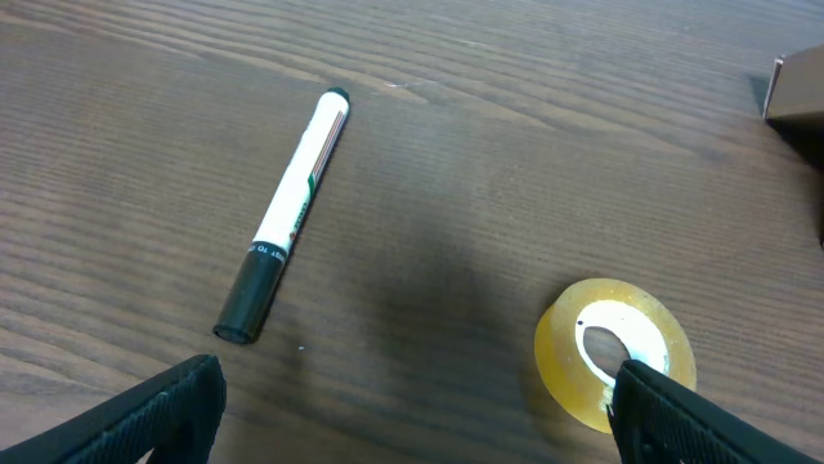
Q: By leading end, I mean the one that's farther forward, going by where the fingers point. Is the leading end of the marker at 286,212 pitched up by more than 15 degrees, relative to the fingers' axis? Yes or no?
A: yes
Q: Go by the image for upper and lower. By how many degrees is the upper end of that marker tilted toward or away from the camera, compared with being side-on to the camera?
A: away from the camera by 33 degrees
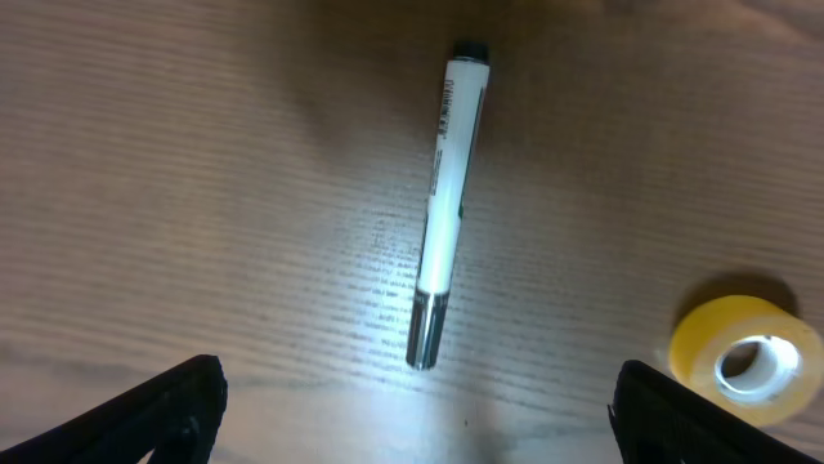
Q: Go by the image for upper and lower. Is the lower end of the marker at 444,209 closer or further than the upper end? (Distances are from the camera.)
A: further
